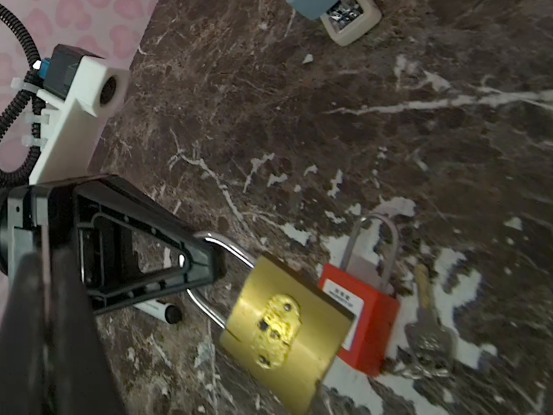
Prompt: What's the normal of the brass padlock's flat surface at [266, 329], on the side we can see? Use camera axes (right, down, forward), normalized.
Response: x=-0.54, y=-0.11, z=-0.84

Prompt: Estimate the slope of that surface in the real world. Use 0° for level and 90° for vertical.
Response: 14 deg

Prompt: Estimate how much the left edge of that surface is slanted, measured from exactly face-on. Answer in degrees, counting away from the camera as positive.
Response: 34

